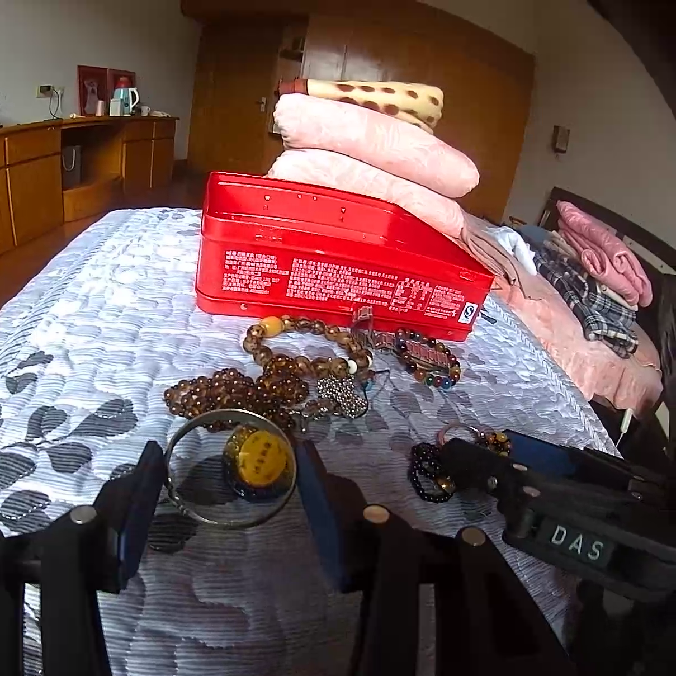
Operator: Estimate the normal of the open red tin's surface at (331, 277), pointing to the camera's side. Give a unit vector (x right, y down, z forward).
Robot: x=0.27, y=0.58, z=-0.77
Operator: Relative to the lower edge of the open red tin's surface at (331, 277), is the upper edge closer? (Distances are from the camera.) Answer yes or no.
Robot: yes
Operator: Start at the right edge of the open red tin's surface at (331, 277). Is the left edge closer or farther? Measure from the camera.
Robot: closer
